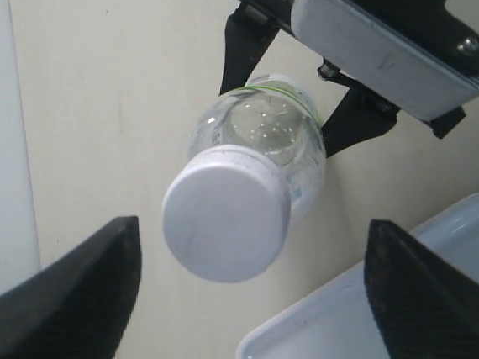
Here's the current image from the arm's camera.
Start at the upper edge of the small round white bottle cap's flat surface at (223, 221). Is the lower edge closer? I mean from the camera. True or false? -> False.
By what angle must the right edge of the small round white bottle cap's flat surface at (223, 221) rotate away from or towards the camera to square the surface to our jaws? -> Turn it 10° away from the camera.
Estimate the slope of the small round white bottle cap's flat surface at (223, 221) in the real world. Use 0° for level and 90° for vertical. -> 20°.
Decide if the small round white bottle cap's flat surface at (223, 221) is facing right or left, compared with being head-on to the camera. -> Left.
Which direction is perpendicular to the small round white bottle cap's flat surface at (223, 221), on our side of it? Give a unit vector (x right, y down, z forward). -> [-0.20, 0.25, -0.95]
